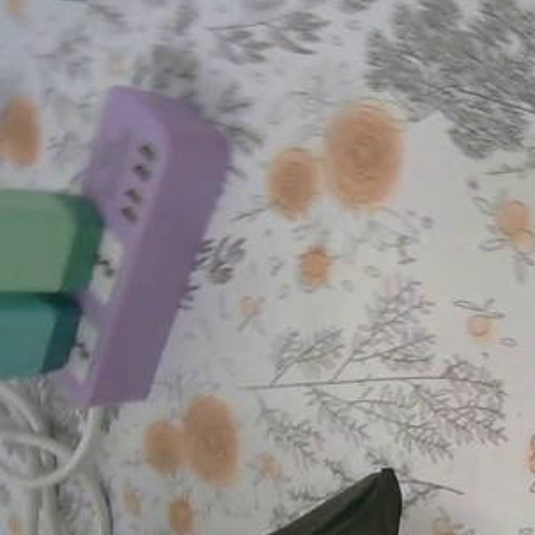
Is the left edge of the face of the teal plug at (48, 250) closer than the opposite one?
yes

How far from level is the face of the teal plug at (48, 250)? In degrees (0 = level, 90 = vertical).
90 degrees

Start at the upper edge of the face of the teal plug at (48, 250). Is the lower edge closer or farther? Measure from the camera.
farther

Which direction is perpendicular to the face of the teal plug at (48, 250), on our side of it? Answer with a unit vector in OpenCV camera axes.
[0.55, 0.51, -0.66]

